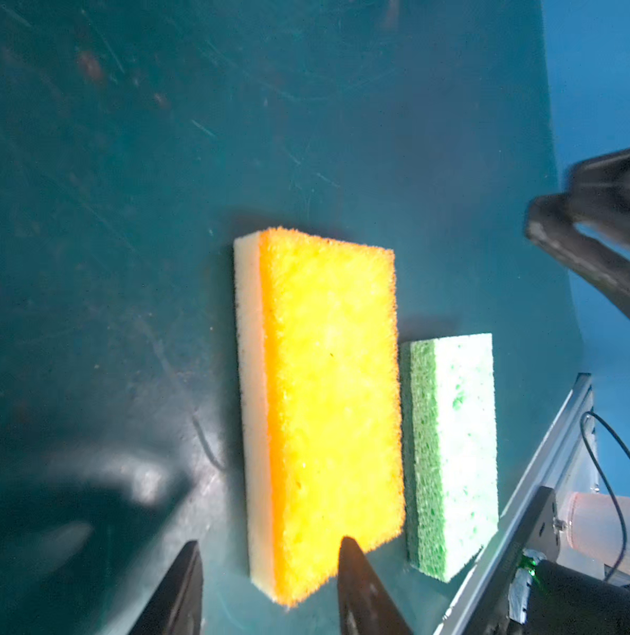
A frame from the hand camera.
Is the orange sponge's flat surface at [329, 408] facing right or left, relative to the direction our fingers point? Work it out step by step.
Normal (right, down, forward): [0.69, -0.06, -0.72]
Fingers: [-0.12, -0.38, 0.91]
Result: Right

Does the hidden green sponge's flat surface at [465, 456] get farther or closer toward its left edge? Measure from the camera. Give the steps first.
Normal (right, down, forward): [0.70, -0.06, -0.71]
Result: Closer

